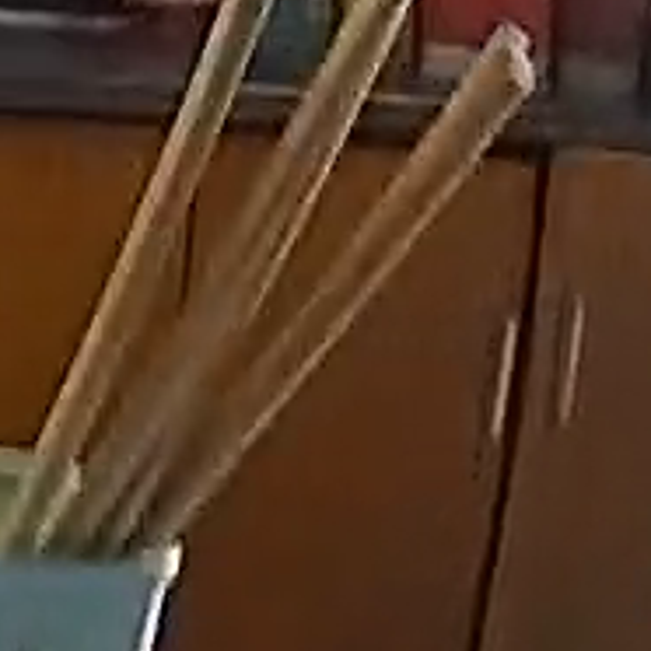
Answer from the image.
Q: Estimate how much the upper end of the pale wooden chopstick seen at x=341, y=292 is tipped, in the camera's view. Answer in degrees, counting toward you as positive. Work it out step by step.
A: Ends: upper x=528, y=43; lower x=143, y=535
Axis, lower to upper (right, down, forward): [0.63, -0.74, -0.22]
Result: 12
